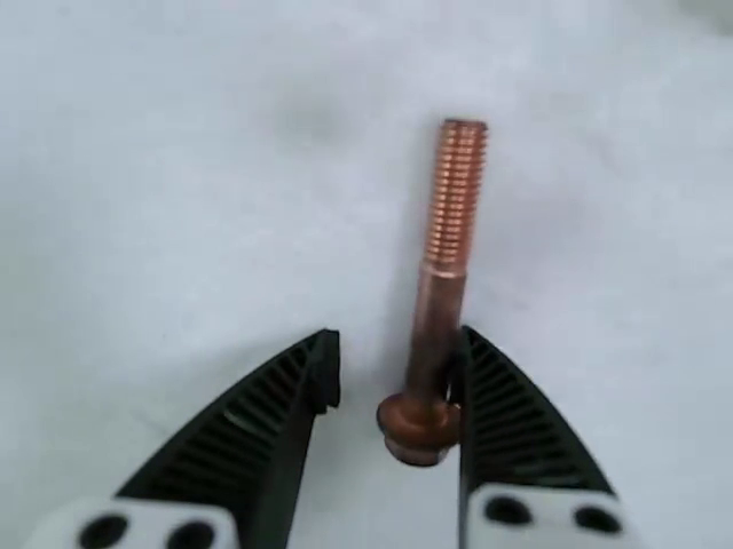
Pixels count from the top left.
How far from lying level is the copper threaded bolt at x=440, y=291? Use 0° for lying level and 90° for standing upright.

4 degrees

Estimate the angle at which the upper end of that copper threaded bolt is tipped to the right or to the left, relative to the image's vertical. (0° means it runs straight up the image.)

9 degrees to the right

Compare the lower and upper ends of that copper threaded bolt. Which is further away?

The lower end

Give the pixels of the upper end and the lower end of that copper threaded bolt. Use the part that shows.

x=468, y=120 and x=412, y=464

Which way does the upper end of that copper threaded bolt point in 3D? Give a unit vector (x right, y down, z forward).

[0.10, -0.93, -0.34]

